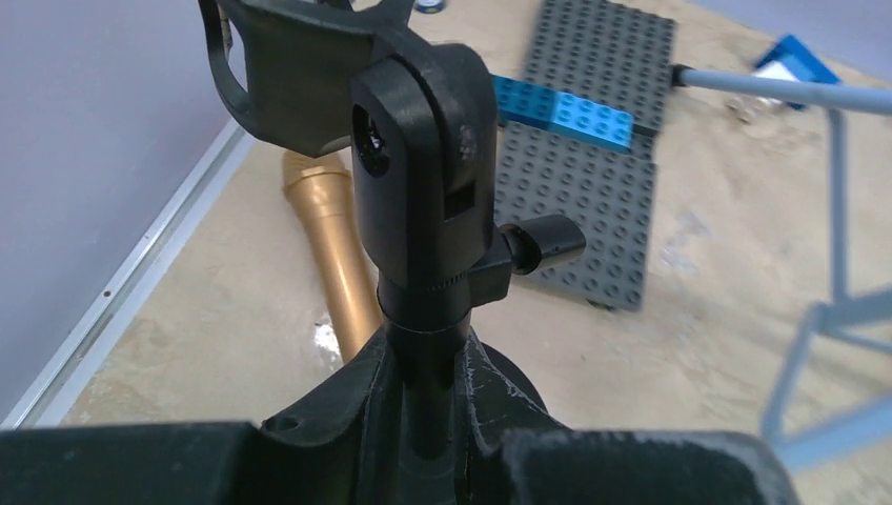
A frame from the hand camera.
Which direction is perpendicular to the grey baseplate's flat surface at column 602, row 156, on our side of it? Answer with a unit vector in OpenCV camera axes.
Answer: x=0.07, y=-0.34, z=-0.94
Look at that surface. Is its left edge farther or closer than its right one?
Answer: closer
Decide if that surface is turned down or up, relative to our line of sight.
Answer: up
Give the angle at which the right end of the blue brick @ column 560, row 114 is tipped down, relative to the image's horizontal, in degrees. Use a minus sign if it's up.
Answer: 16
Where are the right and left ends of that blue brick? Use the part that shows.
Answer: column 633, row 136 and column 488, row 93
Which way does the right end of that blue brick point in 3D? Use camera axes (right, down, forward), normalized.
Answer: x=0.96, y=0.27, z=-0.01
